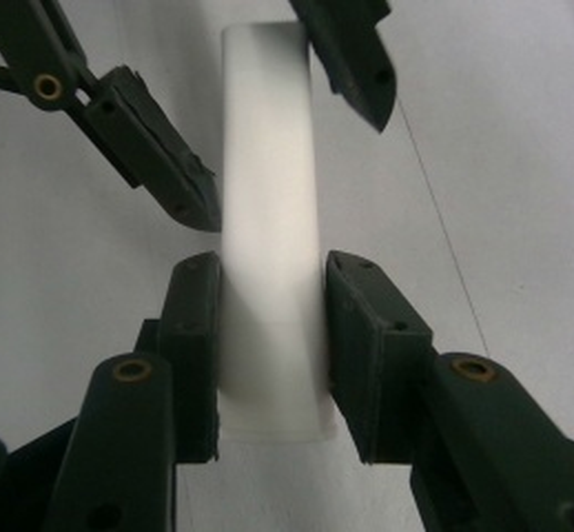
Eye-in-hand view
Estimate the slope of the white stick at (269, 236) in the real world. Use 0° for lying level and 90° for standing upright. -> 6°
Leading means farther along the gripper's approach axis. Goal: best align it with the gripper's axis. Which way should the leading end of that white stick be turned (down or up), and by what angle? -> turn it down by 62°
